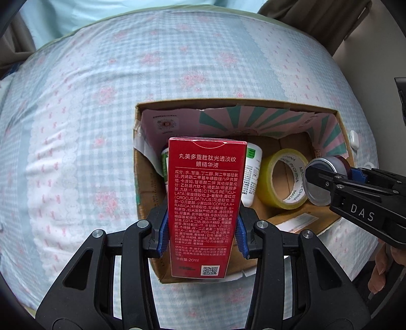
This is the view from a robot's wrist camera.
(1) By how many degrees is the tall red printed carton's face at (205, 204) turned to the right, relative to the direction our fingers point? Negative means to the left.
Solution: -1
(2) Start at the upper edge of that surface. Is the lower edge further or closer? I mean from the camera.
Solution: further
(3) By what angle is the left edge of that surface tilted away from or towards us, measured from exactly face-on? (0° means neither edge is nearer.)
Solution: towards us by 1 deg
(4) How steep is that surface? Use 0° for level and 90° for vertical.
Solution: 22 deg
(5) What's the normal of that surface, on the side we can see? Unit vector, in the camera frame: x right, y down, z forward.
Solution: x=-0.01, y=0.18, z=-0.98
